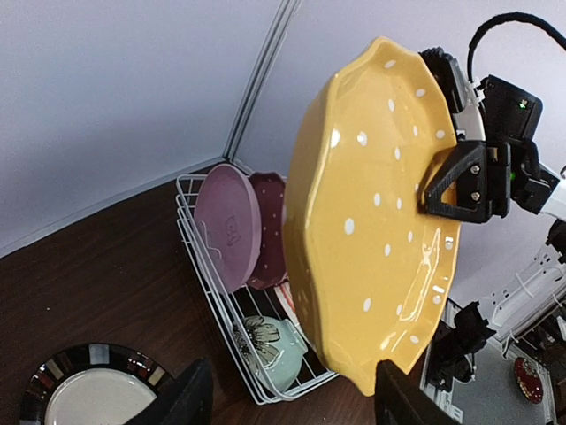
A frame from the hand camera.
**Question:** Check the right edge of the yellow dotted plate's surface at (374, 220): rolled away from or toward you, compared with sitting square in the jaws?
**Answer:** away

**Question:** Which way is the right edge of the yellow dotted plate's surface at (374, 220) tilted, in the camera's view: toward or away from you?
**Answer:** away

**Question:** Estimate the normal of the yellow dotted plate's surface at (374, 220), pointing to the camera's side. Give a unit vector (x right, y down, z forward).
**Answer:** x=0.68, y=0.07, z=-0.73

